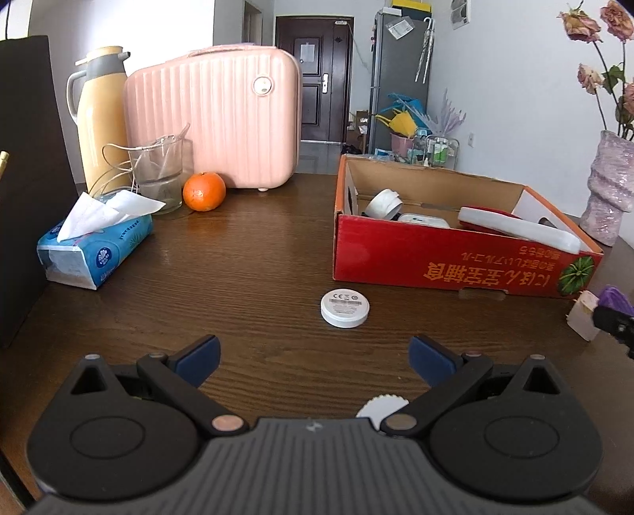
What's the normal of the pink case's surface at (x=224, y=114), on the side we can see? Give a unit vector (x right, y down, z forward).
x=-0.03, y=0.55, z=-0.83
